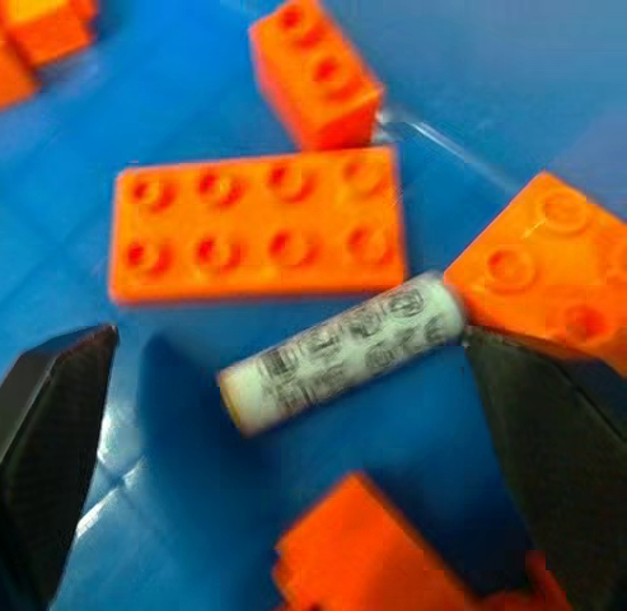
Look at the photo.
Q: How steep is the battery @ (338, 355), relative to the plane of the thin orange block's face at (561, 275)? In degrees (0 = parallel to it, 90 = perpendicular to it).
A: 2 deg.
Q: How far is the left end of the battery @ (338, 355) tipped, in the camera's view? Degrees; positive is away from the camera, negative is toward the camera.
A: -8
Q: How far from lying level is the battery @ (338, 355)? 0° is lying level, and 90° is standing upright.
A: 1 deg.
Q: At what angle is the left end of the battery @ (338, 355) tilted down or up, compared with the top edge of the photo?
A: 26 deg down.
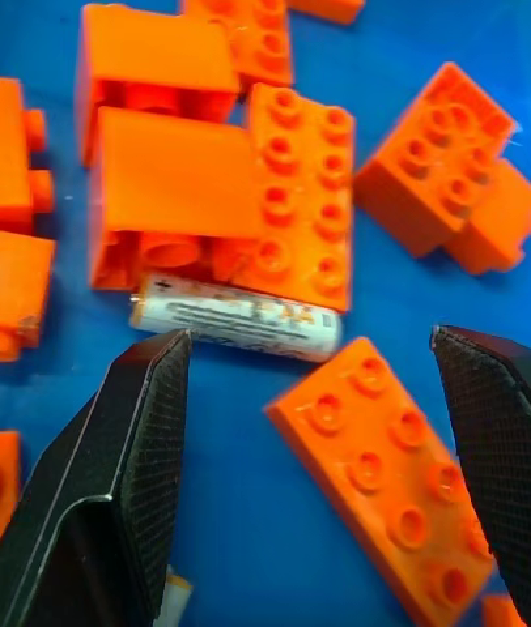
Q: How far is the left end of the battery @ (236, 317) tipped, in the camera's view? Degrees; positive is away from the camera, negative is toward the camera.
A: -16
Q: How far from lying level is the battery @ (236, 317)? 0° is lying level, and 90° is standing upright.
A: 2 deg.
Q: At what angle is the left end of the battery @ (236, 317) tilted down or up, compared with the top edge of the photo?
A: 13 deg up.
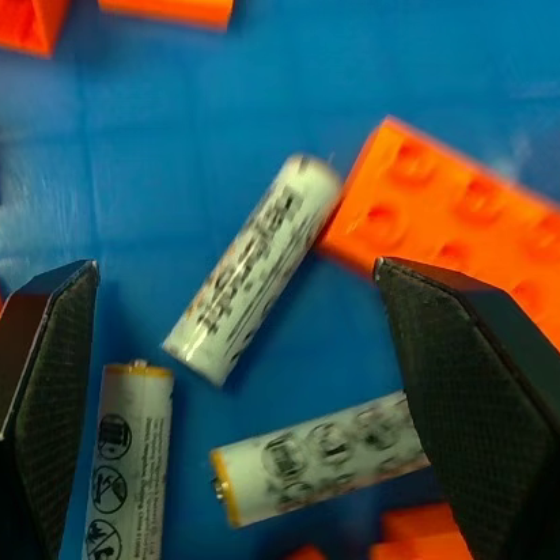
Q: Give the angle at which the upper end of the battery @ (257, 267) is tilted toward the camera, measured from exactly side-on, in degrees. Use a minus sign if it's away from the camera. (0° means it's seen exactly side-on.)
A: -13
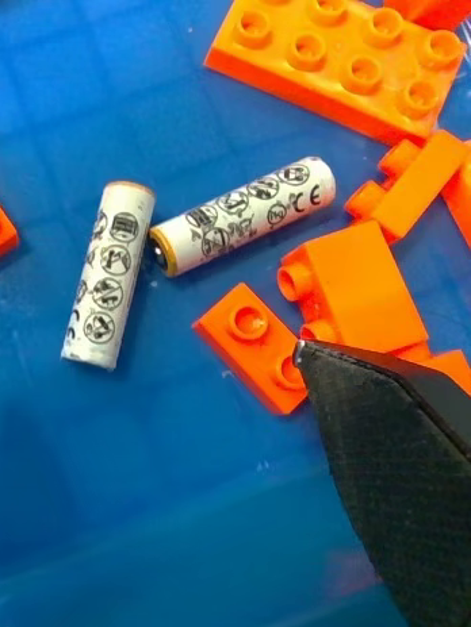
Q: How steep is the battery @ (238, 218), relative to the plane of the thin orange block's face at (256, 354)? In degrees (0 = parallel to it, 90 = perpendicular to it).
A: 7 deg.
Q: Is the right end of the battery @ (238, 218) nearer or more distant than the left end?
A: More distant.
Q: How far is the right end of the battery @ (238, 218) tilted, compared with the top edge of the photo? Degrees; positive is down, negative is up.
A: -25
